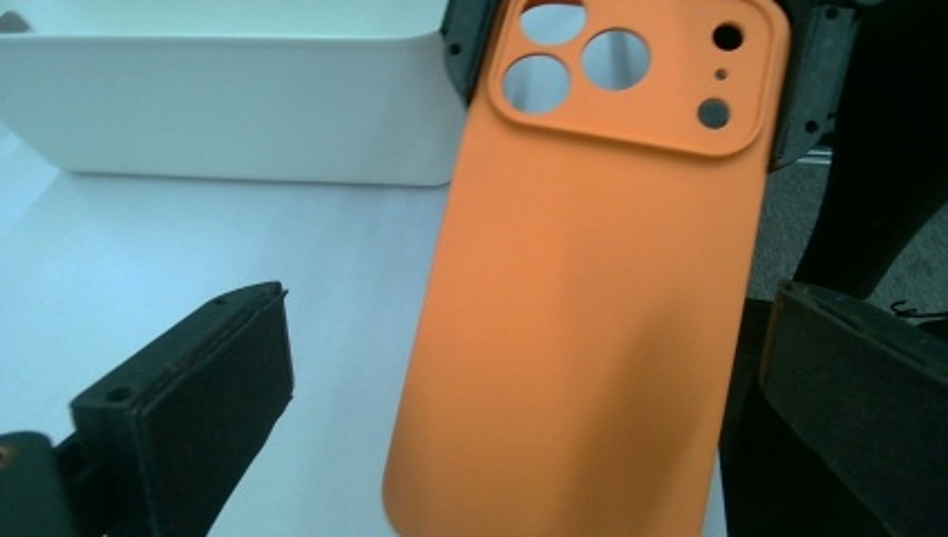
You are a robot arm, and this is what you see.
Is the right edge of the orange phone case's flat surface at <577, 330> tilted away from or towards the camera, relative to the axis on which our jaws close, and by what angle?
7° towards the camera
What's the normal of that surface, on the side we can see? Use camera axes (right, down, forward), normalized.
[-0.12, -0.09, -0.99]
